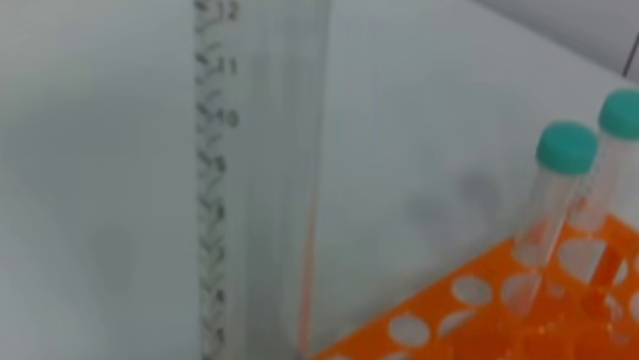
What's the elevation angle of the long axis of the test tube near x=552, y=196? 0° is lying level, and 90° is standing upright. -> 82 degrees
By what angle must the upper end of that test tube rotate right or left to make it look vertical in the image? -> turn it 20 degrees left
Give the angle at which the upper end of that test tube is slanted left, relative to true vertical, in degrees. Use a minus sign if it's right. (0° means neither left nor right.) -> 1
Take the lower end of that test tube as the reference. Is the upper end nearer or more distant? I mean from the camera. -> nearer
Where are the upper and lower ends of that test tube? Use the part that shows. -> x=578, y=123 and x=527, y=266
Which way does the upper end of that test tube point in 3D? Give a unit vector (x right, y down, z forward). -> x=0.01, y=-0.67, z=-0.74
